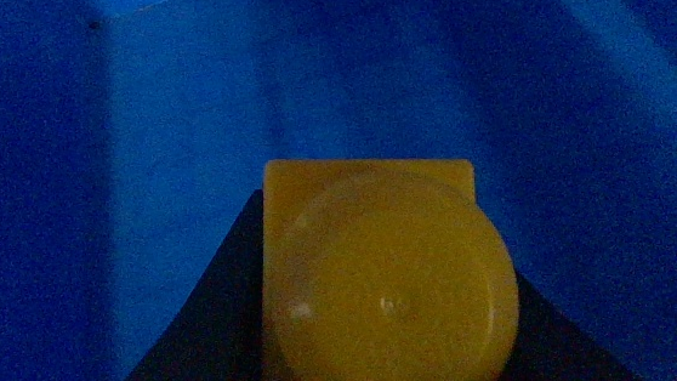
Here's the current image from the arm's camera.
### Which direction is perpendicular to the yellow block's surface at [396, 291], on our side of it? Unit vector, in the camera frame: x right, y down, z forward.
(0.01, -0.19, -0.98)

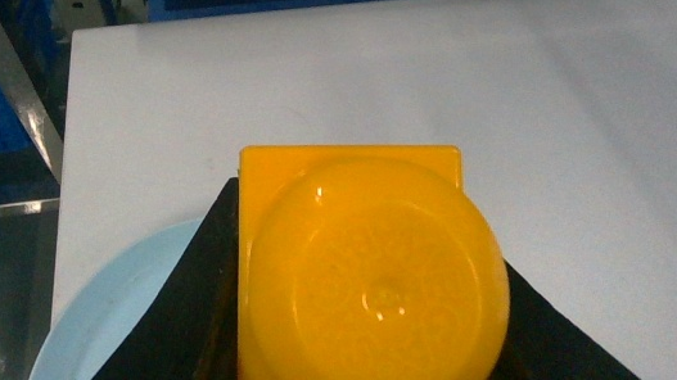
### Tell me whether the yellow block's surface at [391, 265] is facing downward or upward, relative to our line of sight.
Up

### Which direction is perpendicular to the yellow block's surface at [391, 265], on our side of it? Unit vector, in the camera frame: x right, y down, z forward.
(0.11, -0.29, -0.95)

